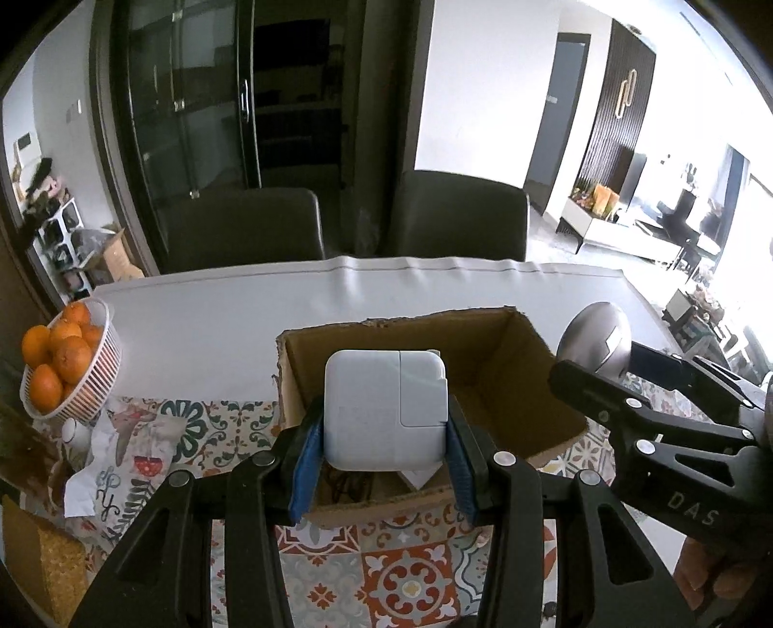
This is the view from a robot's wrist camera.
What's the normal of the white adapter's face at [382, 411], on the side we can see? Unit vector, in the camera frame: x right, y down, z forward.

x=0.05, y=-0.35, z=-0.94

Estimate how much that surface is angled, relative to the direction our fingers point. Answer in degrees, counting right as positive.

2

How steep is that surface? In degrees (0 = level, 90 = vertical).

24°

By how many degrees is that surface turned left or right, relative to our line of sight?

right by 2°

